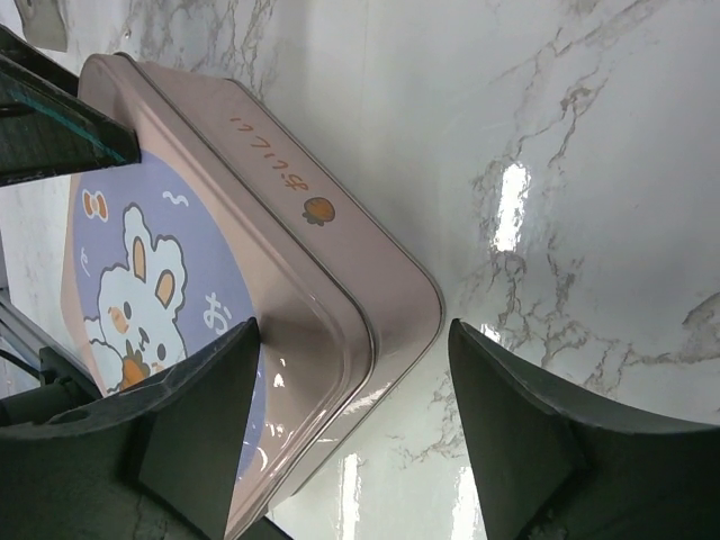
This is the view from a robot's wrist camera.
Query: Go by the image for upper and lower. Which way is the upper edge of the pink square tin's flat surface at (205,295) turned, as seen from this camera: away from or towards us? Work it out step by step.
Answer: Normal (right, down, forward): (-0.61, 0.18, -0.77)
Result: towards
